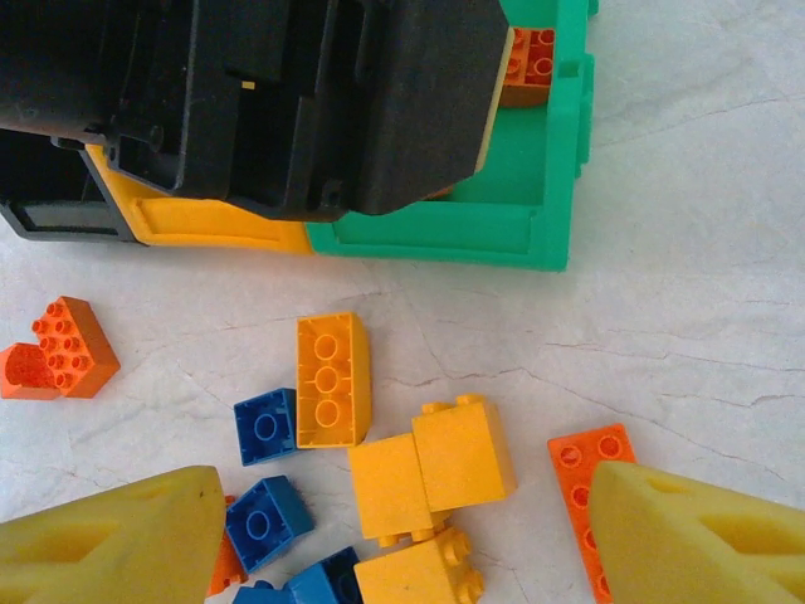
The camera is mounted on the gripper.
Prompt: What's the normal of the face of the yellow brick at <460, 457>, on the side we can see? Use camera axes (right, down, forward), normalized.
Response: [-0.34, -0.21, -0.92]

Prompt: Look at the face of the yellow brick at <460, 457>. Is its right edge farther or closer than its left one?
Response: Closer

